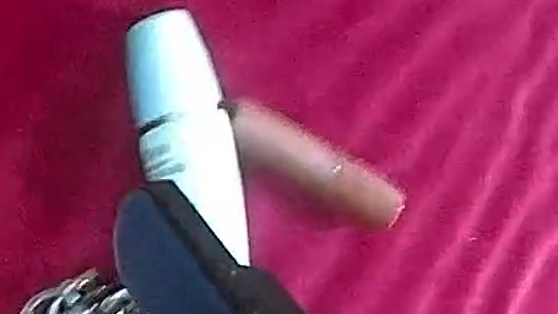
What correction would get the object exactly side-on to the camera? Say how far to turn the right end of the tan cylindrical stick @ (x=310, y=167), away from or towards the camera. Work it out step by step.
Ends: right (x=399, y=218); left (x=220, y=117)
Axis, left to right (right, down, forward): [0.81, 0.44, 0.37]
Result: turn it towards the camera by 25 degrees
